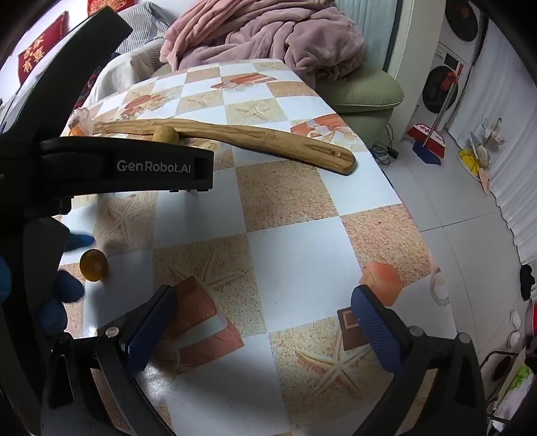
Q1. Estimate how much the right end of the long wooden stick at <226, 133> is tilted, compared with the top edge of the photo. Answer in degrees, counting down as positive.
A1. 8

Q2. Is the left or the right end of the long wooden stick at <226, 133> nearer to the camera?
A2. right

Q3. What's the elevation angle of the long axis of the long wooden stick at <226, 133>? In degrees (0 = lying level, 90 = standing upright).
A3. 1°

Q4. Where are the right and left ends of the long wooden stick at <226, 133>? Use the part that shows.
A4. <356, 164> and <93, 128>

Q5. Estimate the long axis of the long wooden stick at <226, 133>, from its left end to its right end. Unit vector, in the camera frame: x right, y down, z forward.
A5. [0.93, 0.30, -0.21]

